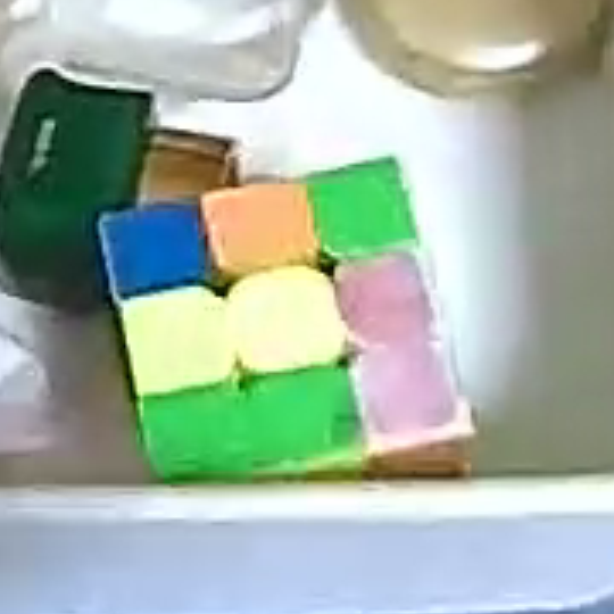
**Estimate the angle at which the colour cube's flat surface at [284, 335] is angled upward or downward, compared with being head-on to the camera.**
25° up

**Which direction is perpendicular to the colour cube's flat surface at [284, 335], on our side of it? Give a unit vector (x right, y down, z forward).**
x=-0.01, y=-0.44, z=-0.90

